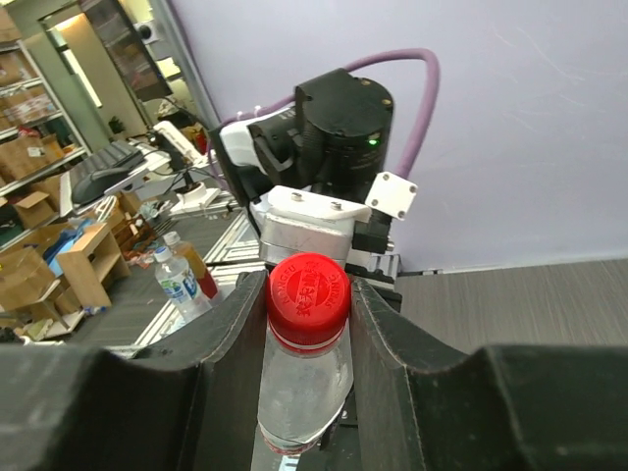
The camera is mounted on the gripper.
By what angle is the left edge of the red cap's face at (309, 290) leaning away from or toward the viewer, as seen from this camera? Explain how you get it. Normal (right, down, forward): x=0.04, y=-0.46, z=-0.89
Result: 2° toward the viewer
